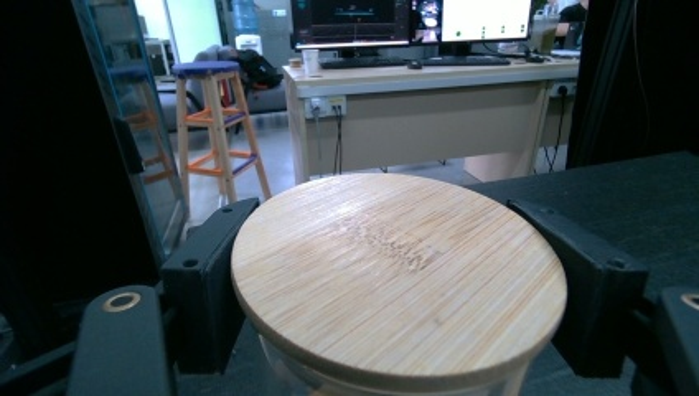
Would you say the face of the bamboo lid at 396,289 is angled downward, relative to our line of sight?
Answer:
No.
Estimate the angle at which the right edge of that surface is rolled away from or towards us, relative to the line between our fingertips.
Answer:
Away from us by 1°.
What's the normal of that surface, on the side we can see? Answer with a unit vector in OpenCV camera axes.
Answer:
x=0.02, y=-0.86, z=-0.51
